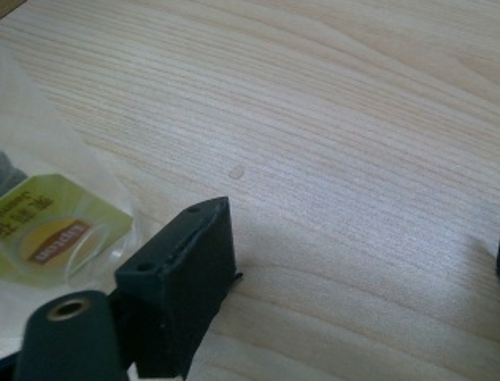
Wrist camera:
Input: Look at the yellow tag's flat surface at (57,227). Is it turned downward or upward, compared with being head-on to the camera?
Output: down
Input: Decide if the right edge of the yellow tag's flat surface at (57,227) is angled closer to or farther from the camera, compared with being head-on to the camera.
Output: farther
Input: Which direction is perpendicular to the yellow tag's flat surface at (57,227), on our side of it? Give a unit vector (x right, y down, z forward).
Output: (0.65, 0.50, -0.58)
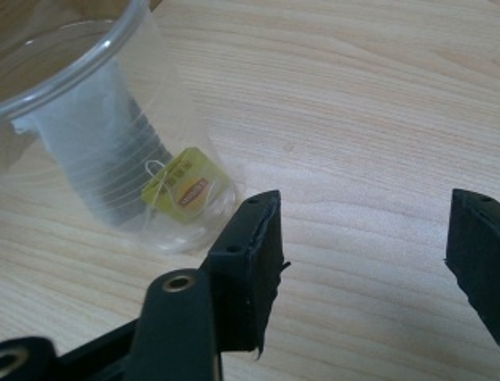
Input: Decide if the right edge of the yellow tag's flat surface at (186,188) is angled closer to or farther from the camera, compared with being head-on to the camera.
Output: farther
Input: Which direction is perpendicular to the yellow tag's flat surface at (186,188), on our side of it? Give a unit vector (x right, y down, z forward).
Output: (0.62, 0.42, -0.66)
